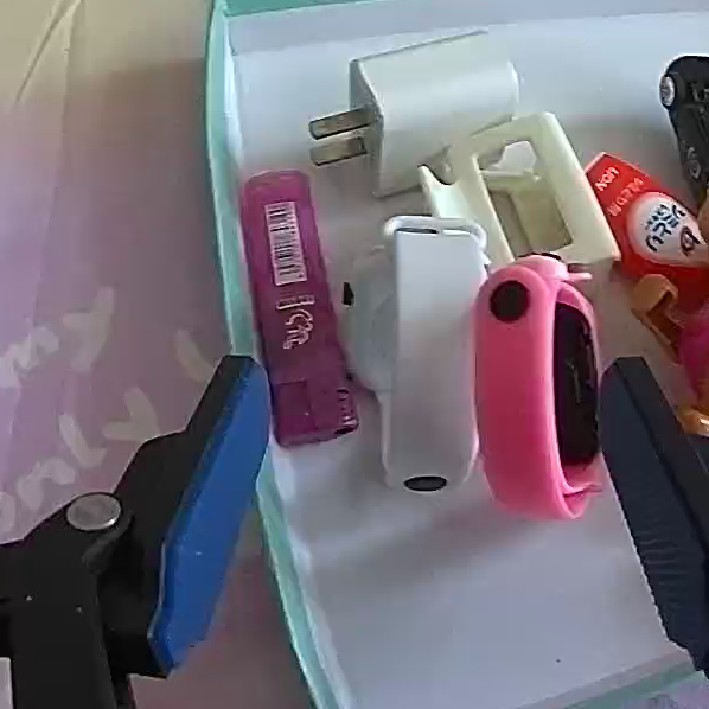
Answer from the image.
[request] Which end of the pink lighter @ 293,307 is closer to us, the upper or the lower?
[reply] Lower
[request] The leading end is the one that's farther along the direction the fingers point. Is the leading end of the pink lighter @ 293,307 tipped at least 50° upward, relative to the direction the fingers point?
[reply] No
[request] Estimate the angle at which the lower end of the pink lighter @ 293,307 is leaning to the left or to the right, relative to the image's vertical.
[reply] 11° right
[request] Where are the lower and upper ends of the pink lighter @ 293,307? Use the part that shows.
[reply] 320,441 and 269,172
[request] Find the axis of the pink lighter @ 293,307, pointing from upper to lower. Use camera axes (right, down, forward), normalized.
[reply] x=0.21, y=0.91, z=-0.36
